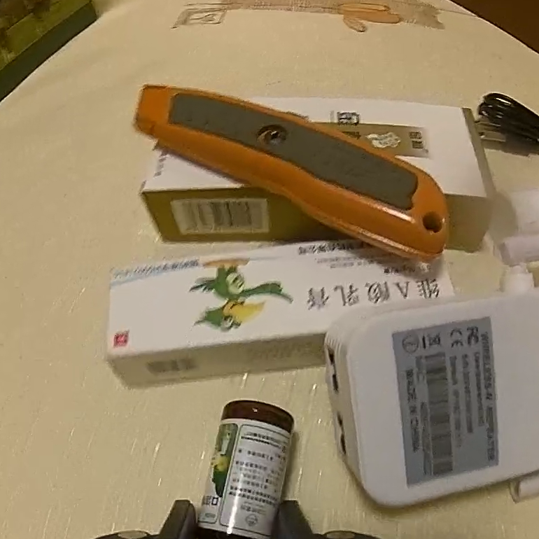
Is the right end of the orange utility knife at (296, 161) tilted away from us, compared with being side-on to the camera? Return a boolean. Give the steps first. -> Ends: right (449, 235); left (137, 102)
Axis, left to right (right, down, forward): x=0.82, y=0.44, z=-0.37
Result: False
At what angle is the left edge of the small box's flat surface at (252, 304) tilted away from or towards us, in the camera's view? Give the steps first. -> Normal (right, down, forward): x=-0.05, y=-0.58, z=-0.81
Result: Away from us by 5 degrees
